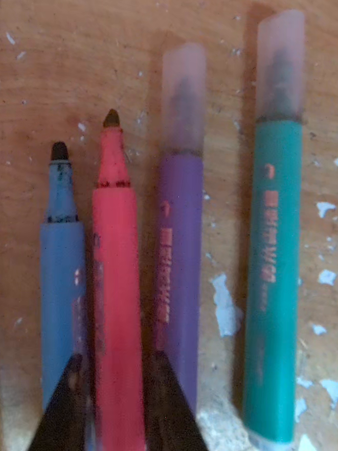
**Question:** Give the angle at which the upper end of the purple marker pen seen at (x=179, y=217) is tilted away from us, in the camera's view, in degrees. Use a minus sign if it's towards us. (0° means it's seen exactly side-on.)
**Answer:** 1

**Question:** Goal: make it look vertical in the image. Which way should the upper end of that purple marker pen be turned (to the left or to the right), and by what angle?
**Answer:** Turn it left by 2 degrees

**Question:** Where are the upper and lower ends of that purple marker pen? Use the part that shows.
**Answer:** (x=184, y=43) and (x=174, y=409)

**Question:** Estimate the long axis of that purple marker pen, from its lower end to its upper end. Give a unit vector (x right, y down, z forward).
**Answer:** (0.04, -1.00, 0.00)

